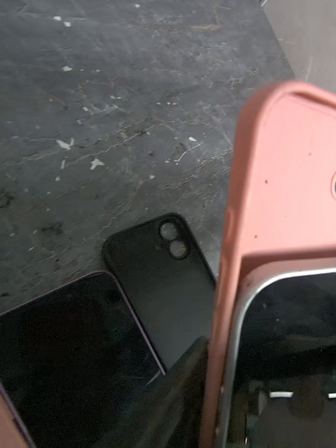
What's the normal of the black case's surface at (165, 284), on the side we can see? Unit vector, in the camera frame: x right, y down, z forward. x=0.40, y=-0.33, z=-0.85
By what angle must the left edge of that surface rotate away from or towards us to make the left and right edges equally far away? Turn it 23 degrees away from us
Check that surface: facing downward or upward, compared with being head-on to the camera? Up
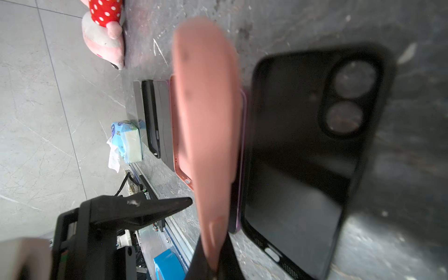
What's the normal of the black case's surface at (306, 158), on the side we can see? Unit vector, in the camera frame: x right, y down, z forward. x=-0.75, y=0.18, z=-0.64
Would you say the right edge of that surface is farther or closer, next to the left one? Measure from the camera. Closer
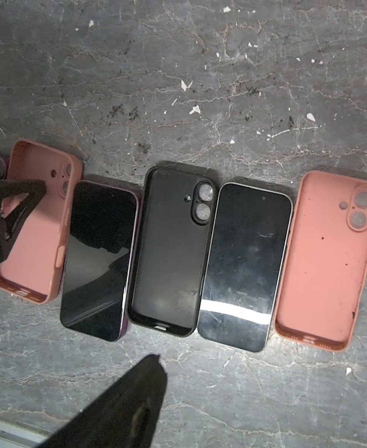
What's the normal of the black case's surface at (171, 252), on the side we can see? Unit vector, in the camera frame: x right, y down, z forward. x=-0.46, y=0.08, z=-0.89
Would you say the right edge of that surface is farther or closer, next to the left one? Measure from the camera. Closer
